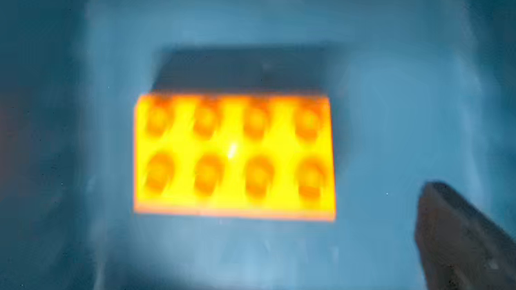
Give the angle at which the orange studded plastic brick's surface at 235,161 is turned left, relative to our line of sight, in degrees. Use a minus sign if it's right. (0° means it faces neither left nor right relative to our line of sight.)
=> 5
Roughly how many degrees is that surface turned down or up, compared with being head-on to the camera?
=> 13 deg down
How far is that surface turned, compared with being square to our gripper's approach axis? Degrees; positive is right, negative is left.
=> -14
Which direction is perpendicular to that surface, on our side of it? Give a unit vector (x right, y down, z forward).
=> (-0.04, 0.20, -0.98)
